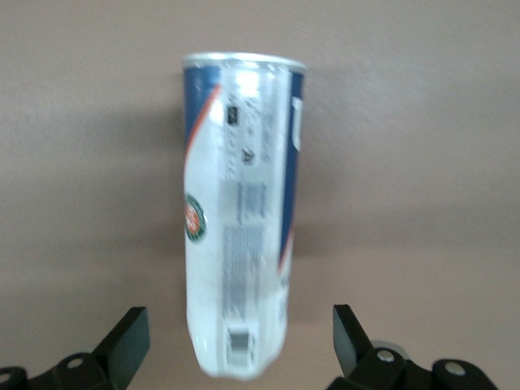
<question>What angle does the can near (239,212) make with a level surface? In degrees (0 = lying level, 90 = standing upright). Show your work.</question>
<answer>Ends: upper (241,53); lower (236,380)
Axis, lower to upper (right, down, forward): [0.03, -0.97, -0.25]
Up: [-0.05, 0.26, -0.96]
Result: 1°.</answer>
